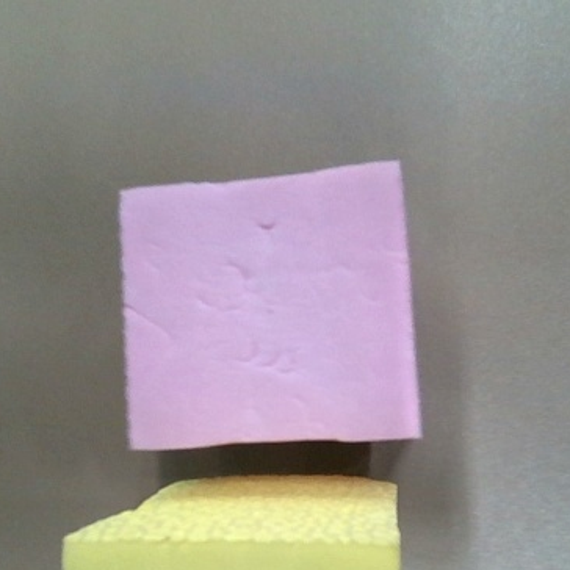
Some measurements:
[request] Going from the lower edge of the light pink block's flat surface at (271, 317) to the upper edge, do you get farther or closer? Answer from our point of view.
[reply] farther
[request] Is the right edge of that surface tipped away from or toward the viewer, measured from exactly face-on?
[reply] toward
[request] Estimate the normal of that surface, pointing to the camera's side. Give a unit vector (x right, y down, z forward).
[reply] x=-0.19, y=-0.21, z=-0.96
